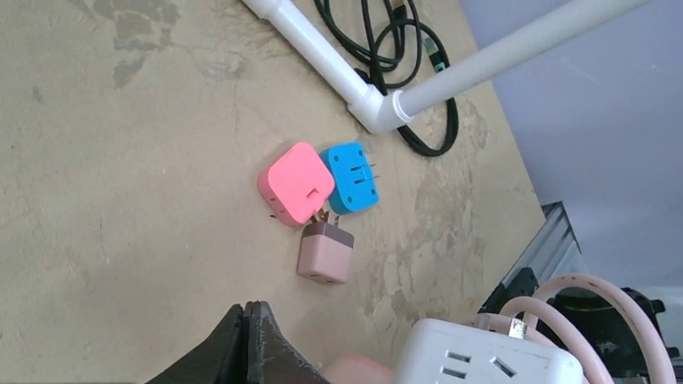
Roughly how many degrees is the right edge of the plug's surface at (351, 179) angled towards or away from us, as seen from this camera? 47 degrees away.
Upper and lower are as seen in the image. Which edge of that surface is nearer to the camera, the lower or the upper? Lower.
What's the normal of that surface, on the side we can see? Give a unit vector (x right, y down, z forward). [0.69, -0.24, -0.68]
